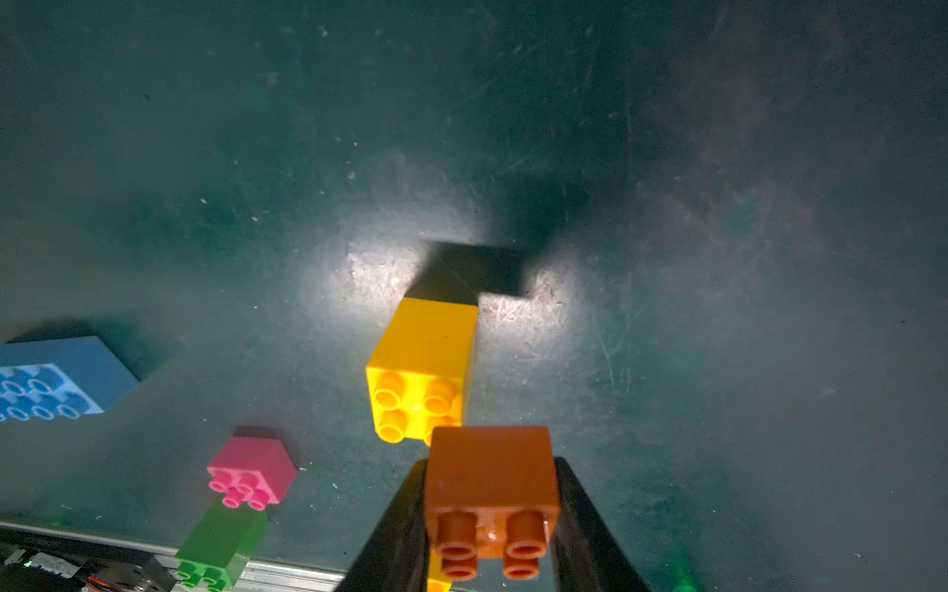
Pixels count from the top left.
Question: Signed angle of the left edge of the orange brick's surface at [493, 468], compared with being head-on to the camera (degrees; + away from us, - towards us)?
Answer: -6

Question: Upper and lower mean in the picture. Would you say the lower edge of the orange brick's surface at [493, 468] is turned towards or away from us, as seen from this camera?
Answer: towards us

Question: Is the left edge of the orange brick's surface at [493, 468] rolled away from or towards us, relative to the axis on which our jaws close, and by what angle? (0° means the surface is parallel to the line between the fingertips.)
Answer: towards us by 3 deg

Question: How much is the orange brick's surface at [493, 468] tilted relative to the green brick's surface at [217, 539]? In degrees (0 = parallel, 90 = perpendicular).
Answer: 13 deg

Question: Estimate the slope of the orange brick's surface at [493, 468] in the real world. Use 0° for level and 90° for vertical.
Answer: 81 deg

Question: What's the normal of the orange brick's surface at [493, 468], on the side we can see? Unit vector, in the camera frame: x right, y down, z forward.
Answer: (0.05, -0.75, -0.66)

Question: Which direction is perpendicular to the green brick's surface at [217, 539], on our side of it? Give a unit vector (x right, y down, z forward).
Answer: (0.20, -0.84, -0.51)

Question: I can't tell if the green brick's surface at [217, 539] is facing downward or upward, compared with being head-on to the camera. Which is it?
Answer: upward

